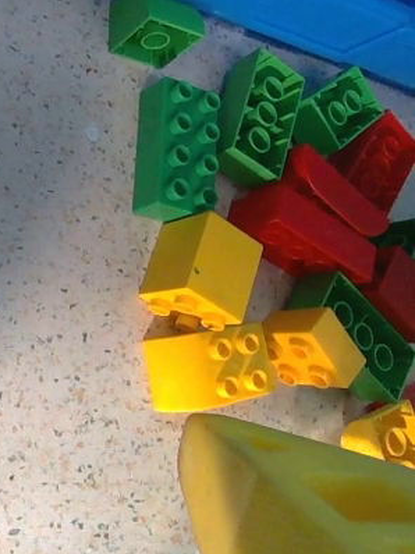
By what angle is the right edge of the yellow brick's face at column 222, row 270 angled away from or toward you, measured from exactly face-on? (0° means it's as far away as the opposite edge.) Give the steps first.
Normal (right, down, forward): [0.68, -0.14, -0.72]
Result: 44 degrees away from me.
